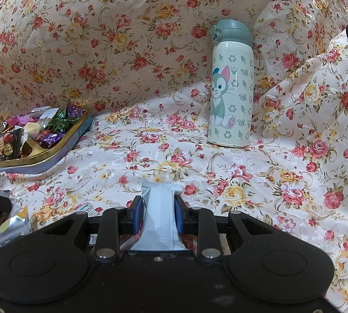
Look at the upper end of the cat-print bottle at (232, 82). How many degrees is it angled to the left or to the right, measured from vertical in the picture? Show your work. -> Ends: upper (231, 19); lower (227, 146)
Result: 2 deg to the right.
